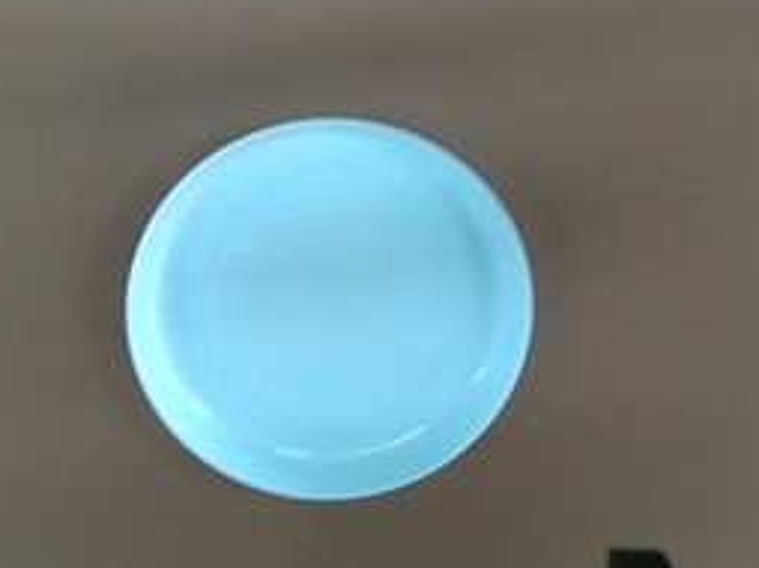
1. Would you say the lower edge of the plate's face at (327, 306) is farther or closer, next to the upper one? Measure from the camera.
Farther
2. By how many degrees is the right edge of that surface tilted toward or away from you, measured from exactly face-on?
0°
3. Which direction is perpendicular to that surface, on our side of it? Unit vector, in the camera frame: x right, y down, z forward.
[0.04, 0.33, -0.94]
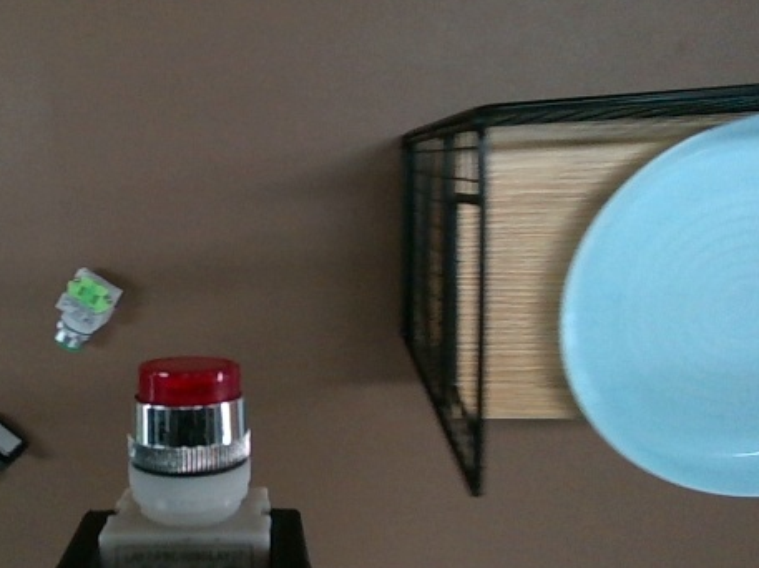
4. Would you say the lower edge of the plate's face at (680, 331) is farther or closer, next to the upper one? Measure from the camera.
Farther
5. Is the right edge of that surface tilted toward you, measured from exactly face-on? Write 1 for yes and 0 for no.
0
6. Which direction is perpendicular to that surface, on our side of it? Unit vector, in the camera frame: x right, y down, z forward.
[0.10, 0.19, -0.98]
